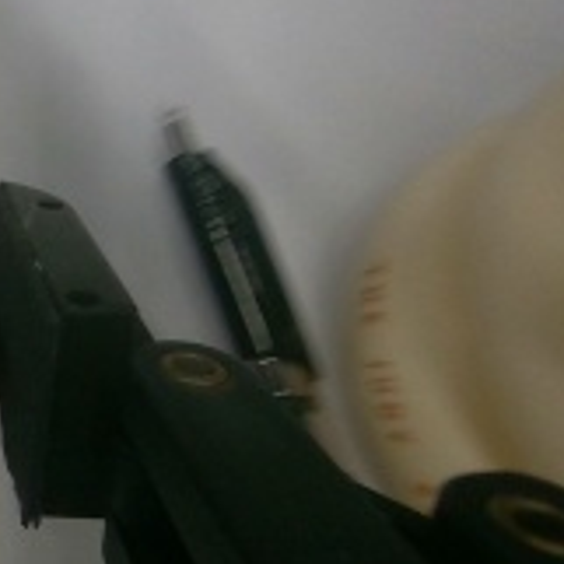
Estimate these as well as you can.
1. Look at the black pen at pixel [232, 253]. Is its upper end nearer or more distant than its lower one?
more distant
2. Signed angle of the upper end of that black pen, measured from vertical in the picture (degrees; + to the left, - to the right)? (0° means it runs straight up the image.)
24
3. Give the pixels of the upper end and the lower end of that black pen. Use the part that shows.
[169, 113] and [300, 405]
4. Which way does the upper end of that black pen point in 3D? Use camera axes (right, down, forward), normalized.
x=-0.37, y=-0.92, z=0.12
